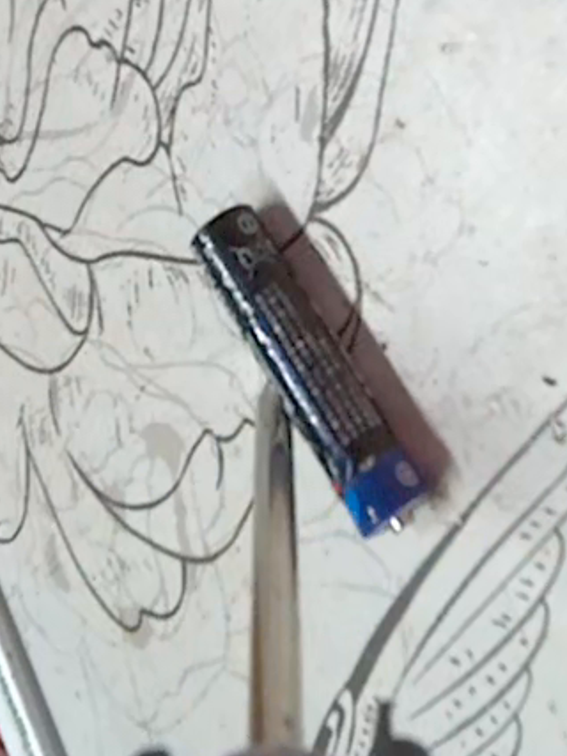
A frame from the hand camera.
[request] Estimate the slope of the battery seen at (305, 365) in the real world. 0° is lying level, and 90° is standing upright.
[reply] 1°
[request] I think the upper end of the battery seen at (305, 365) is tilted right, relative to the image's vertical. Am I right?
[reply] no
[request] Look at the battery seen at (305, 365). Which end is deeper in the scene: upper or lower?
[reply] the upper end
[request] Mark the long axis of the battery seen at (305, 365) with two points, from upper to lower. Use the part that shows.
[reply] (215, 216) and (399, 521)
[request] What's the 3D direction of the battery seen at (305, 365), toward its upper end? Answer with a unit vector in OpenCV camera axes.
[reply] (-0.52, -0.82, 0.25)
